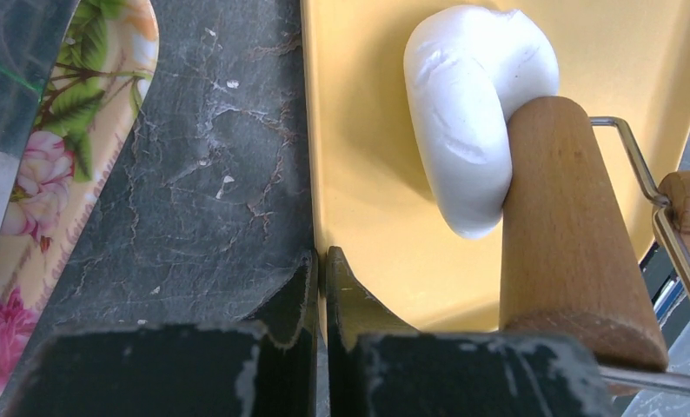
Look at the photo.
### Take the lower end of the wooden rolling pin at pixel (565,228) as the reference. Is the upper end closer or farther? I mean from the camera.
farther

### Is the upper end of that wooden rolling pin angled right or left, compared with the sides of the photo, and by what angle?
left by 9 degrees

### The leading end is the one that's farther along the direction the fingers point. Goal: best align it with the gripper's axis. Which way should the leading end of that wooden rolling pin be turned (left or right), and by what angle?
turn it left by 18 degrees

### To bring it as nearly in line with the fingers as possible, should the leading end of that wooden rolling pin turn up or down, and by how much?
turn it up by 4 degrees

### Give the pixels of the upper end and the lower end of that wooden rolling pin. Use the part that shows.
(545,96) and (586,370)

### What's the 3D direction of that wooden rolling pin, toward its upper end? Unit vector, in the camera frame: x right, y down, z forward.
x=0.28, y=-0.69, z=0.67

